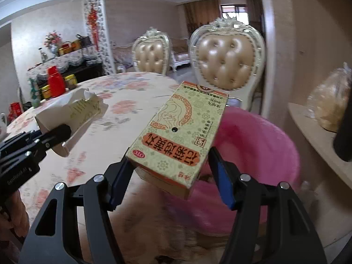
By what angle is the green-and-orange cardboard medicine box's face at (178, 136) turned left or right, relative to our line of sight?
0 degrees
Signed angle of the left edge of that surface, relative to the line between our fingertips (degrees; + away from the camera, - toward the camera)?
2
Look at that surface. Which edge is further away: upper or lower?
Upper
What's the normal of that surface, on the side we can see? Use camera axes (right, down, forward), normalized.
[-0.01, -0.57, -0.82]
